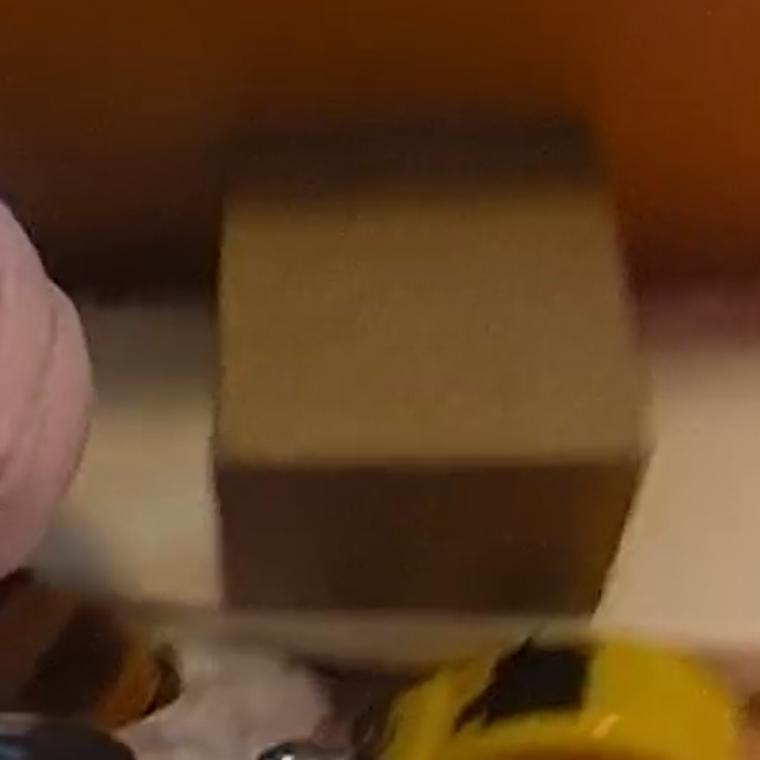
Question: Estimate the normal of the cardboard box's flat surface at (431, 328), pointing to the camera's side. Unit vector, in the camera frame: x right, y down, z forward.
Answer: [0.02, -0.54, -0.84]

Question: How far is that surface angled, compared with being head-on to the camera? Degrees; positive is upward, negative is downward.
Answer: 35

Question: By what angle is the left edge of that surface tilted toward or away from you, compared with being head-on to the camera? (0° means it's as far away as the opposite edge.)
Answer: Toward by 3 degrees.

